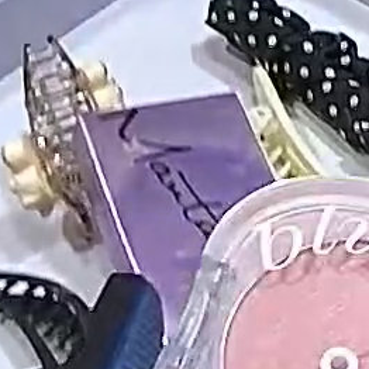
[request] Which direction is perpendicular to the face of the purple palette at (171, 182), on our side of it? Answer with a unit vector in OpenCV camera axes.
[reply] x=0.23, y=-0.50, z=-0.84
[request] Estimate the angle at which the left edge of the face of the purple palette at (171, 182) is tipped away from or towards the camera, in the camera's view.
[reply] Towards the camera by 14 deg
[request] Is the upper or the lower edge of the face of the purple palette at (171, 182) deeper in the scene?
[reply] The upper edge
